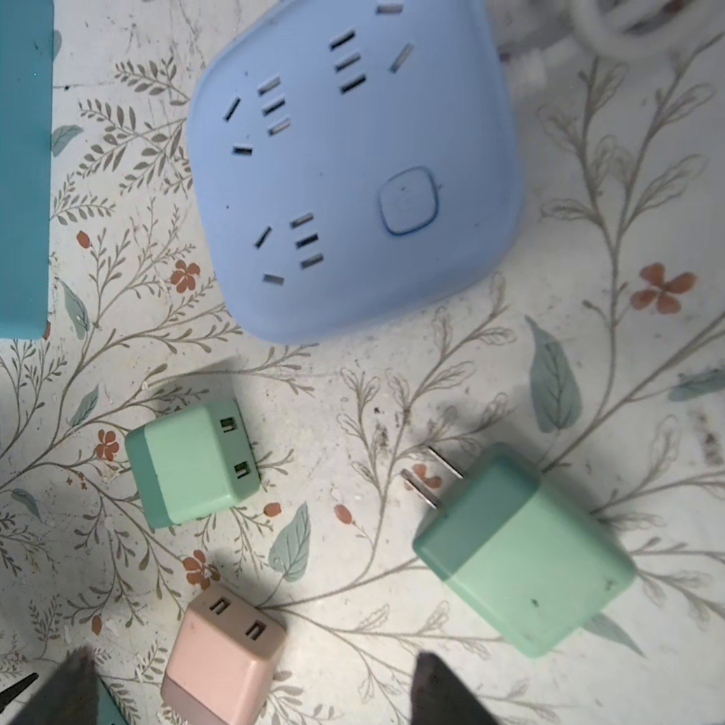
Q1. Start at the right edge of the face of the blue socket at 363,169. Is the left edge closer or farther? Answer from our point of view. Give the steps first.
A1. Normal (right, down, forward): [-0.24, 0.01, -0.97]
Result: farther

